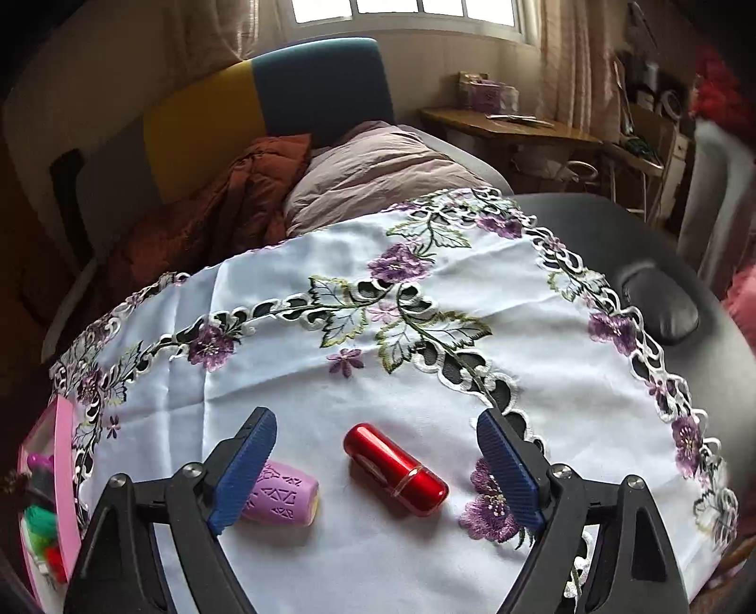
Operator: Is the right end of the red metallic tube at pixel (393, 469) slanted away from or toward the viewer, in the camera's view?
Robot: Toward the viewer.
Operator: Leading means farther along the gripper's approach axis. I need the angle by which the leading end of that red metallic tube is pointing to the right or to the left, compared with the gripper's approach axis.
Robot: To the left by 47°.
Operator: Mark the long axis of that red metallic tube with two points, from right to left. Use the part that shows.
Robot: (439, 507) and (349, 430)
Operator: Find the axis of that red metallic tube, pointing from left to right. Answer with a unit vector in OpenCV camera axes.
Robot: [0.70, 0.40, -0.59]
